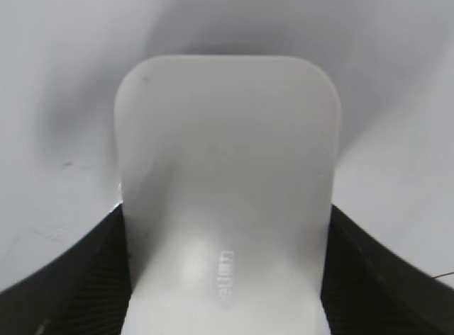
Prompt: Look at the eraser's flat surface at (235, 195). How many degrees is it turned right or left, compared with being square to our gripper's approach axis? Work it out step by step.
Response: Normal (right, down, forward): x=-0.01, y=0.27, z=-0.96
Fingers: x=-0.02, y=-0.45, z=0.89
Result: 2 deg left

